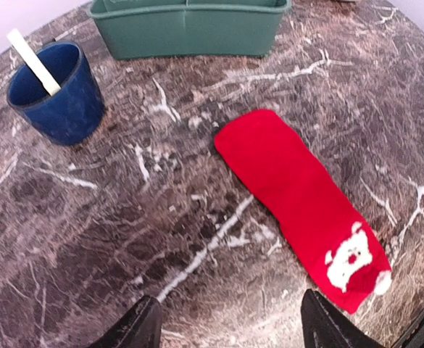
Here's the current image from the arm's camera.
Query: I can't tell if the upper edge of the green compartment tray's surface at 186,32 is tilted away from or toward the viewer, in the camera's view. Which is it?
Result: toward
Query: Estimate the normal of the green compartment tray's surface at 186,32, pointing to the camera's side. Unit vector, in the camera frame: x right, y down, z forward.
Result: x=0.01, y=0.97, z=-0.25
